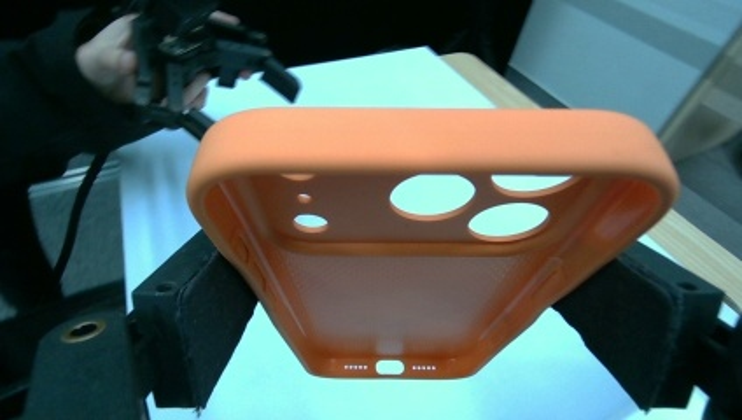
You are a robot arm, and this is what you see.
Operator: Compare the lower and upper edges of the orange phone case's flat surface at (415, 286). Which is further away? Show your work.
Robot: Normal (right, down, forward): [-0.01, 0.81, -0.59]
Result: lower
